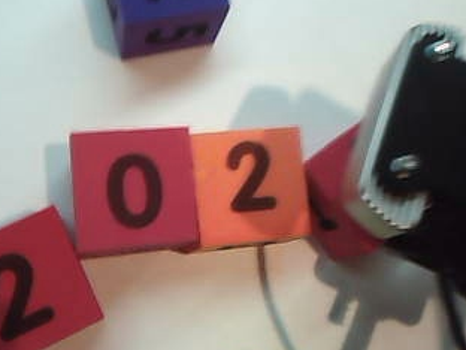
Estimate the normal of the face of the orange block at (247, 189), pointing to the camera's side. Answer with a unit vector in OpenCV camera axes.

[0.19, -0.14, -0.97]

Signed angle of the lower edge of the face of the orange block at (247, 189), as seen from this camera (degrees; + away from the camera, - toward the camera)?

-7

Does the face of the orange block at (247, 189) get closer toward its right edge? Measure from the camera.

no

